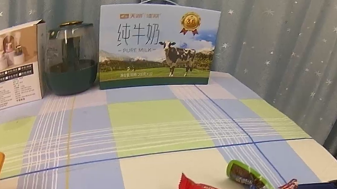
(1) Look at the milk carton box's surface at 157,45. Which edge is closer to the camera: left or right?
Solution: left
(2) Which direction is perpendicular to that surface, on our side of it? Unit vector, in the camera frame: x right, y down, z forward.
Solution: [0.28, 0.33, -0.90]
